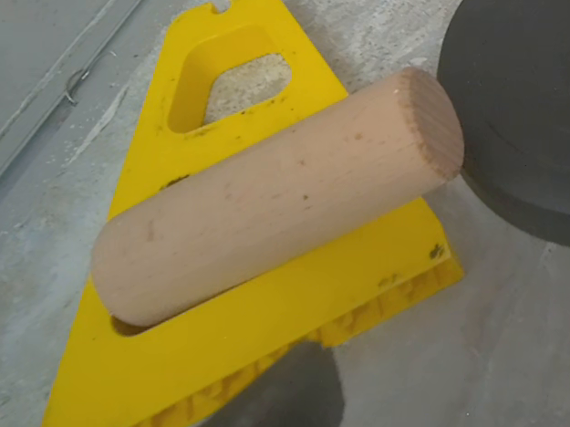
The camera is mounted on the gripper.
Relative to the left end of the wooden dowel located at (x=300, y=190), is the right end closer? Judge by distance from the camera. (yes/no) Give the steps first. Ends: right (x=454, y=108); left (x=97, y=297)
Axis, left to right (right, down, forward): (0.76, -0.37, -0.53)
Result: yes
